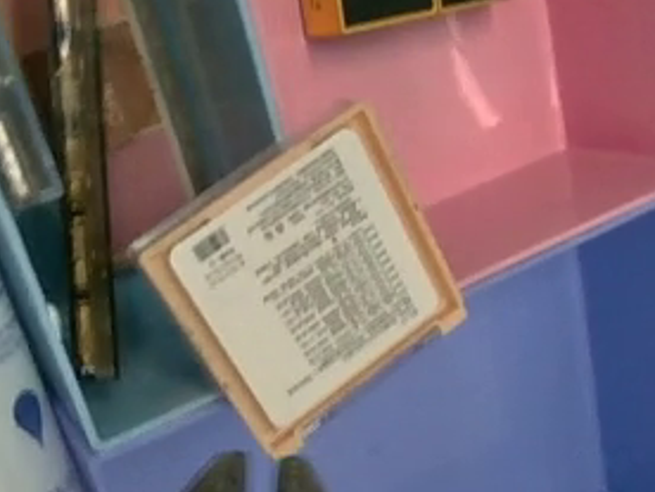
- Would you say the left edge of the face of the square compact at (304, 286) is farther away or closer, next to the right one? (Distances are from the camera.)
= Closer.
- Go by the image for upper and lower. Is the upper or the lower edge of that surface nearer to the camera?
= Upper.
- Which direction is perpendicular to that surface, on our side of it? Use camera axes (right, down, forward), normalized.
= (0.43, 0.14, -0.89)
